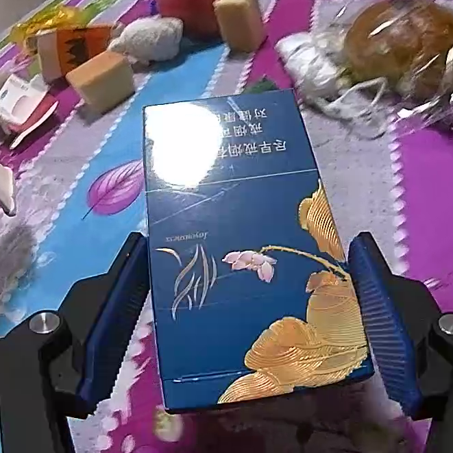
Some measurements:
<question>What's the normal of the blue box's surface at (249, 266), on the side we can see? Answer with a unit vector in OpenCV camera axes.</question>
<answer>(-0.02, -0.44, -0.90)</answer>
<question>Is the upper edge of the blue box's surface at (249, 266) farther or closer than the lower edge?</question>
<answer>farther</answer>
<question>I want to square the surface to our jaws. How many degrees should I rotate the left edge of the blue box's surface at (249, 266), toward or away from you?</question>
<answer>turn it 1 degree away from me</answer>
